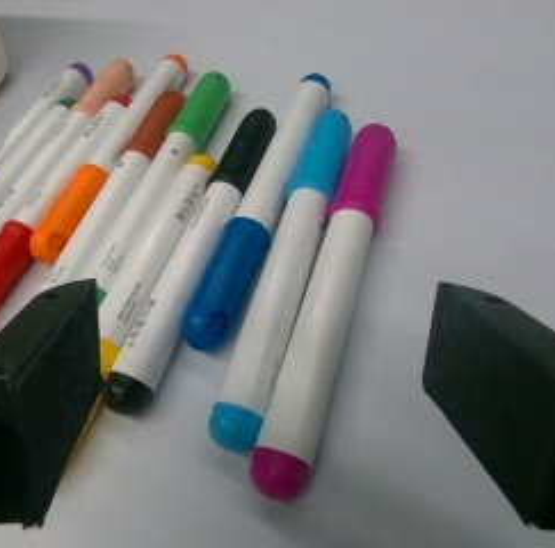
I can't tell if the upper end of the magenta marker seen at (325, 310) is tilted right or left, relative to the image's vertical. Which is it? Right
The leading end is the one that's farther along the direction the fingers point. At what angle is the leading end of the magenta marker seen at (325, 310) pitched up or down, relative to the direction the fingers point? Up by 43 deg
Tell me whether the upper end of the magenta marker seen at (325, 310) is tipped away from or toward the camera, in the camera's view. Away
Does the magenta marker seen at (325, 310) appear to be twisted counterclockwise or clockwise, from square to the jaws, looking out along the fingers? Clockwise
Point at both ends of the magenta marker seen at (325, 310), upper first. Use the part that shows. (382, 125) and (268, 496)
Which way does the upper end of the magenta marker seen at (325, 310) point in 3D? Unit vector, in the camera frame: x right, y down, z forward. [0.30, -0.81, 0.50]
